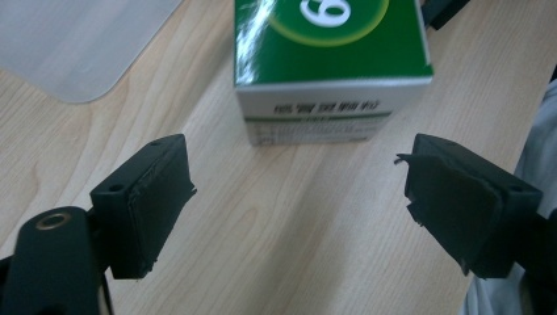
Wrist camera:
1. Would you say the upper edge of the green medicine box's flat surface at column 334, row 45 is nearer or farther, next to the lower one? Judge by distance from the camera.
Farther
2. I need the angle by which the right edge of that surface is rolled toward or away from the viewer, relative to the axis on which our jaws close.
0 degrees
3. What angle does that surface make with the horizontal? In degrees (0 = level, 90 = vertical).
1 degree
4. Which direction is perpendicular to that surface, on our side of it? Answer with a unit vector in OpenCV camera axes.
x=0.00, y=-0.23, z=-0.97
